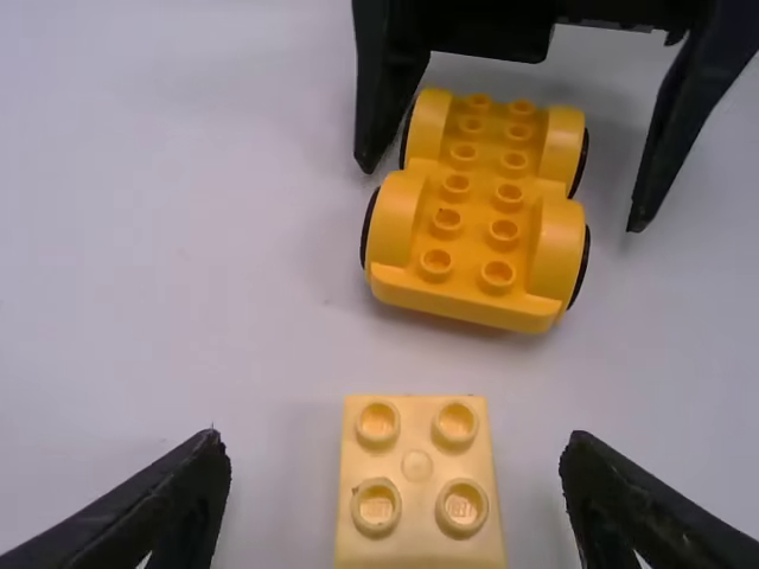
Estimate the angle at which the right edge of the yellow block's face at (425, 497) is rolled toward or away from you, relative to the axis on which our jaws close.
2 degrees away
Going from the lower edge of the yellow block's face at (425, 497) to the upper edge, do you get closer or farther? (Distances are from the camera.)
farther
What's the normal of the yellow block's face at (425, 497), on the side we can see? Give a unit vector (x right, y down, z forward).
[0.00, -0.59, -0.81]
